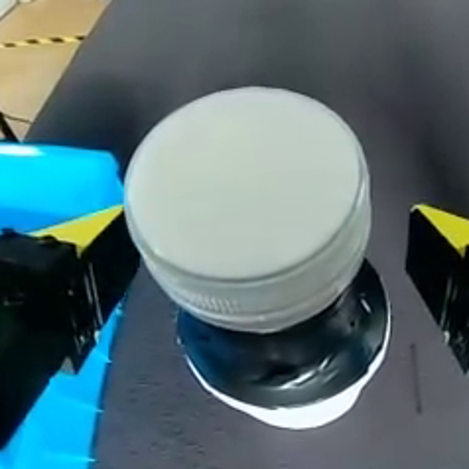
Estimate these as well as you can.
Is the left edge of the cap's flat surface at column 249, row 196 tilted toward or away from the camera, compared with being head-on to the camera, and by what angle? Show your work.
Normal (right, down, forward): [-0.14, -0.32, -0.94]
Result: 7 degrees away from the camera.
